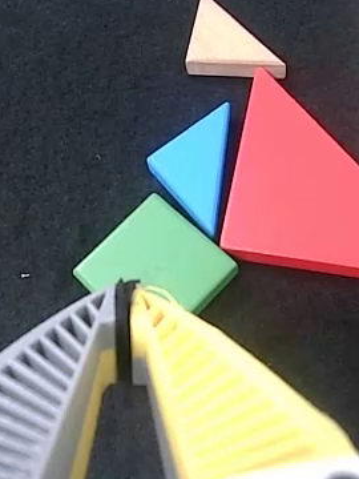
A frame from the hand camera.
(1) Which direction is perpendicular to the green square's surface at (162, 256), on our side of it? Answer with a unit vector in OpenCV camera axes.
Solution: [-0.16, -0.33, -0.93]
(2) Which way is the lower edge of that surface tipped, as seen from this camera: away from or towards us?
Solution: towards us
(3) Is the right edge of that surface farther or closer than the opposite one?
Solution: closer
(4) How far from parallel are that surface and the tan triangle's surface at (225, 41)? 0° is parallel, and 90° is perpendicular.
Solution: 8 deg
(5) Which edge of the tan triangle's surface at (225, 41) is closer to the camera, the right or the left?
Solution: the right edge
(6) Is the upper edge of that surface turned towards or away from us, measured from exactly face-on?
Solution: away from us
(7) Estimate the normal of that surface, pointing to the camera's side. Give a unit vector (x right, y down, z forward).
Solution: [-0.17, -0.46, -0.87]
